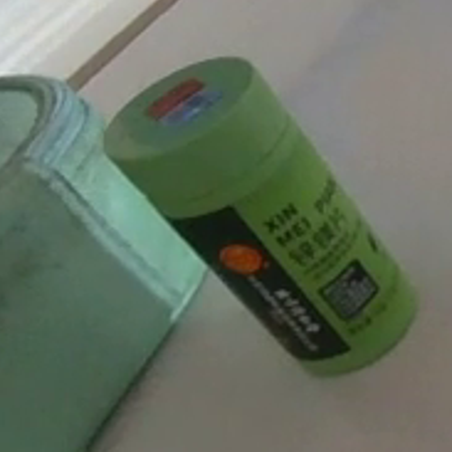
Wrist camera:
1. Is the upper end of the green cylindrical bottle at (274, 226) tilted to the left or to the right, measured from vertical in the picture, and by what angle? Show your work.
Ends: upper (158, 83); lower (380, 356)
Result: 39° to the left
